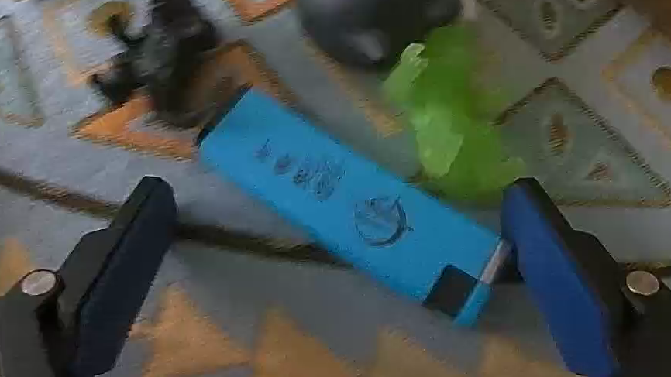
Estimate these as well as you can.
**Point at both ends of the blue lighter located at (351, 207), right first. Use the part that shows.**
(494, 290) and (212, 114)

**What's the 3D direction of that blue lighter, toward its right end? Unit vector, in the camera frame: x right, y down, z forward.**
[0.83, 0.53, -0.17]

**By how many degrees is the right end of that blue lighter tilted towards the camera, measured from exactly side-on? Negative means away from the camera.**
8

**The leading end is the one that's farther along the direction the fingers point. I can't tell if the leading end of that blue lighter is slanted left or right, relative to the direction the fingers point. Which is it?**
Left

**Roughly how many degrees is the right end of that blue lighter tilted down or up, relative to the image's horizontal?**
32° down

